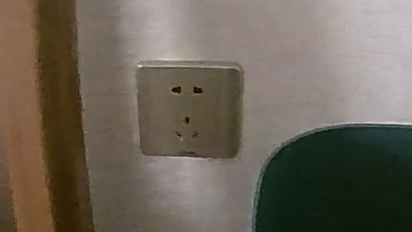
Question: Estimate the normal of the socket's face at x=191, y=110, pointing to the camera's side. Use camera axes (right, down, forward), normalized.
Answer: [-0.13, 0.51, -0.85]

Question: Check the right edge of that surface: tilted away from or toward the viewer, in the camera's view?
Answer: Toward the viewer.

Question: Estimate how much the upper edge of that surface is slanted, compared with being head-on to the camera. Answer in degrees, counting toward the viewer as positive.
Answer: 31

